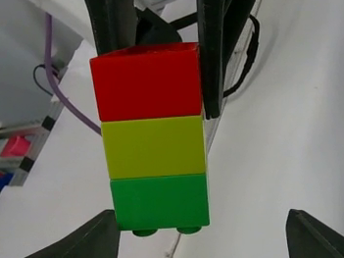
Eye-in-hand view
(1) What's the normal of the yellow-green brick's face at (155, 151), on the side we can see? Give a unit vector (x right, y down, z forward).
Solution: (-0.07, 0.26, -0.96)
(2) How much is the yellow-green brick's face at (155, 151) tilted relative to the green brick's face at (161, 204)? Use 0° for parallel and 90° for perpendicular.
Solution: 1°
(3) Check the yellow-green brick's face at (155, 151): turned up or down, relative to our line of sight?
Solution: down
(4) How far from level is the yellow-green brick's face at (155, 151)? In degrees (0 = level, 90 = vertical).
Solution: 63°
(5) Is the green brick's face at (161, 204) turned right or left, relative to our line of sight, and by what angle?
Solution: left by 7°
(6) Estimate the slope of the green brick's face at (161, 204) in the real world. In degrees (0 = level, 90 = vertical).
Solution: 62°
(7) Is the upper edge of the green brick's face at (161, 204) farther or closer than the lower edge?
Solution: closer
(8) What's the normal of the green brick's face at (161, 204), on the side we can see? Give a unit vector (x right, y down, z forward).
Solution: (-0.09, 0.24, -0.97)
